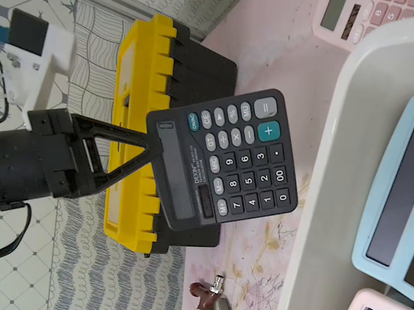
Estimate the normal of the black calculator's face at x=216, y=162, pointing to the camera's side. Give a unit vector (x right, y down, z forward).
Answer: (-0.23, 0.11, -0.97)
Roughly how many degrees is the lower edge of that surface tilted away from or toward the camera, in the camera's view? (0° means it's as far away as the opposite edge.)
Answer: Away by 7°
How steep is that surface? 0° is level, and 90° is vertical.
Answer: 55°
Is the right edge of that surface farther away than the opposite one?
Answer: No
